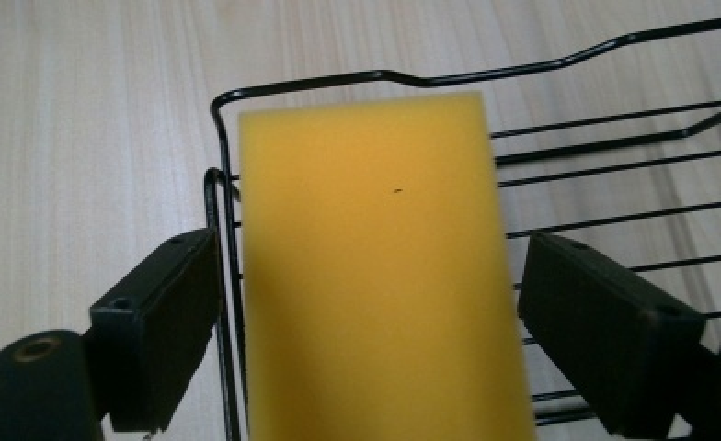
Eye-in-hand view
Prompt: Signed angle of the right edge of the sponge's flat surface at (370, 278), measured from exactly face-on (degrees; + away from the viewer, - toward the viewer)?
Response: 3

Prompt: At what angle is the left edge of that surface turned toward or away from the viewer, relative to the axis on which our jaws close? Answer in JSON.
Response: {"direction": "away", "degrees": 3}

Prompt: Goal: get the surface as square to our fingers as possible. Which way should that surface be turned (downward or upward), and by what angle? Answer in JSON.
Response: {"turn": "down", "degrees": 29}

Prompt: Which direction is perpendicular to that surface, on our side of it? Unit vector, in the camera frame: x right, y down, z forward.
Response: (0.03, -0.19, -0.98)

